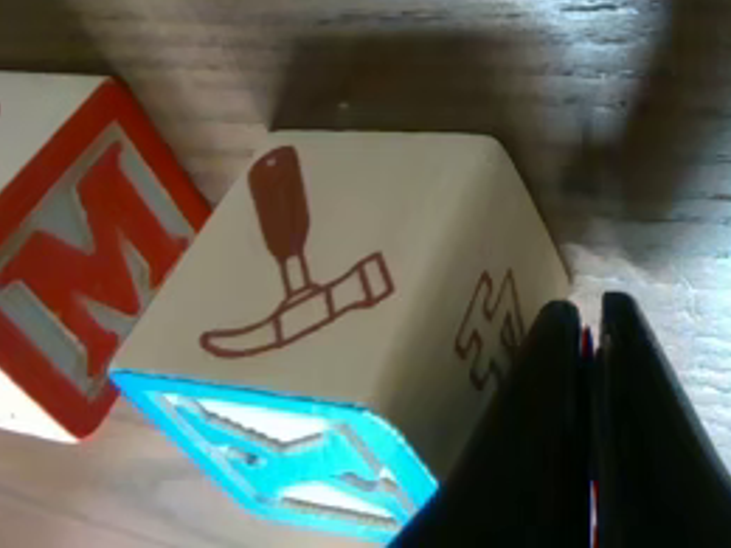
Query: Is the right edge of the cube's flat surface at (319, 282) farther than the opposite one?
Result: no
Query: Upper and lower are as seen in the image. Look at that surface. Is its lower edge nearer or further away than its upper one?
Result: nearer
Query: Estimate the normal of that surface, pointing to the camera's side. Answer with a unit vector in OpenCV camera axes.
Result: [-0.33, -0.57, -0.75]
